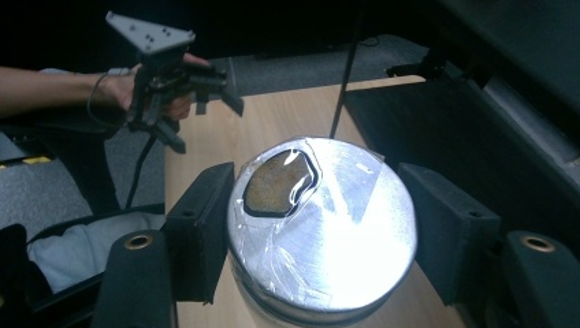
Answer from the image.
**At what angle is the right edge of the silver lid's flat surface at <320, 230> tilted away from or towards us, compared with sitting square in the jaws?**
0 deg.

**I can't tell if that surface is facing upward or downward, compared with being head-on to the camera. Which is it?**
Up.

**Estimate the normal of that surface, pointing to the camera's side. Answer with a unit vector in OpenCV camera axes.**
(0.00, -0.55, -0.83)

